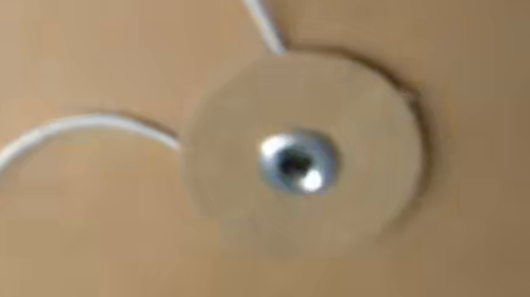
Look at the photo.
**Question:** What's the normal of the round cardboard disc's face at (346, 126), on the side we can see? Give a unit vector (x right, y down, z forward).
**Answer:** x=-0.03, y=0.53, z=-0.84

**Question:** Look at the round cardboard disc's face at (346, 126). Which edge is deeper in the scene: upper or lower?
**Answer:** Lower

